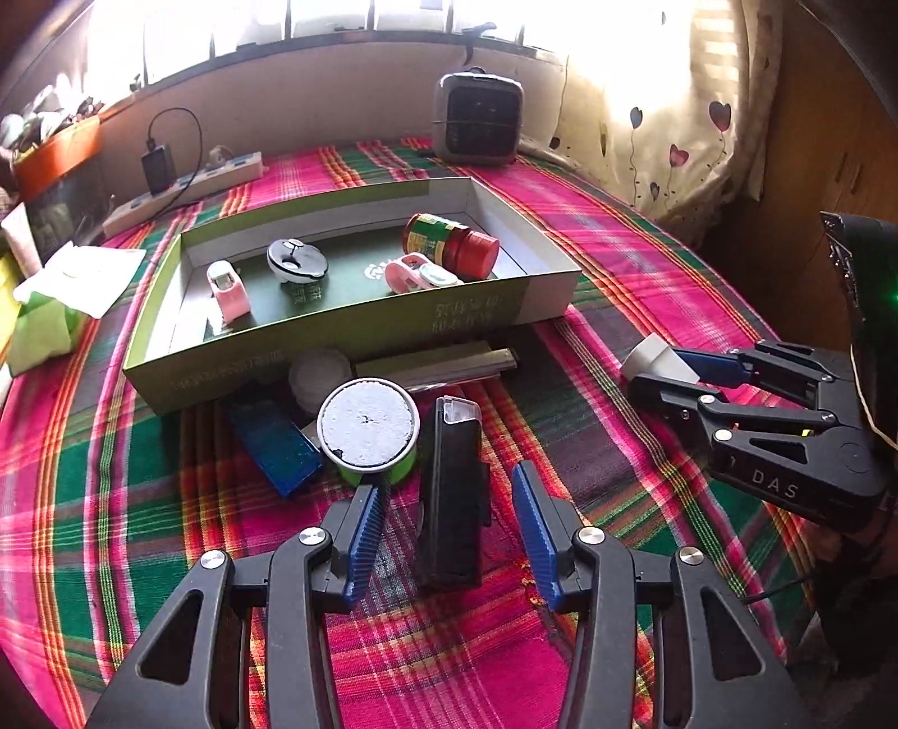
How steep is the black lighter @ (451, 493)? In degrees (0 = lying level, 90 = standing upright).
2 degrees
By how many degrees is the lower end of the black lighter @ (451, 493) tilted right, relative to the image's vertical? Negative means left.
-1
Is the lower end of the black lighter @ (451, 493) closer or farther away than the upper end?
closer
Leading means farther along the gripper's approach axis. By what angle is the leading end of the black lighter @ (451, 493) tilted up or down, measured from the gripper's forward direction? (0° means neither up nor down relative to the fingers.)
38 degrees up
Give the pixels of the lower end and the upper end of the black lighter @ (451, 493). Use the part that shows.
(449, 590) and (454, 396)
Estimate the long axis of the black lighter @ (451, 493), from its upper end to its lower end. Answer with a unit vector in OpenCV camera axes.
[-0.03, 0.77, -0.64]
